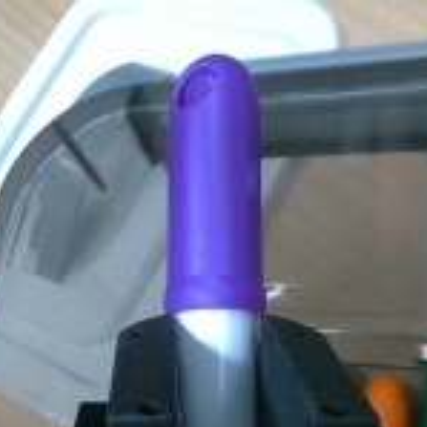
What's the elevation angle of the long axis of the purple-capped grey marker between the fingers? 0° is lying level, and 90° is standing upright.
9°.
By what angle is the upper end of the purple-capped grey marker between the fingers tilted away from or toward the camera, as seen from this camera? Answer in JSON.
{"direction": "away", "degrees": 24}
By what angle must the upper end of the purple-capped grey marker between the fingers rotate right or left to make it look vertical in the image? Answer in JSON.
{"turn": "left", "degrees": 2}
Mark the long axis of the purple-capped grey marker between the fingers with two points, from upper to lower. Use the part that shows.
(219, 55) and (212, 311)
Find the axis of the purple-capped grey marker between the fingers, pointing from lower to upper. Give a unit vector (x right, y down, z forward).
(0.02, -0.93, 0.36)
